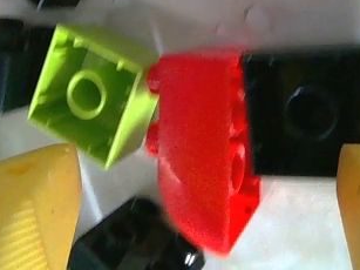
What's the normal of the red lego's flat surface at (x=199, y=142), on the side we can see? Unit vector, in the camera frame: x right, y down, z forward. (-0.41, 0.26, -0.87)
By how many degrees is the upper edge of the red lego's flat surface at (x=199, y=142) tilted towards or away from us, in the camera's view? towards by 18°
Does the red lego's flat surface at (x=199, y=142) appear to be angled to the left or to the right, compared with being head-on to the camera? left
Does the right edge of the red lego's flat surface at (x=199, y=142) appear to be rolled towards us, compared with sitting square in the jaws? yes
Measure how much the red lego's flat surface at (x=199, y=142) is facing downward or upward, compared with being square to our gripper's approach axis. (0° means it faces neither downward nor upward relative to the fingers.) up by 26°
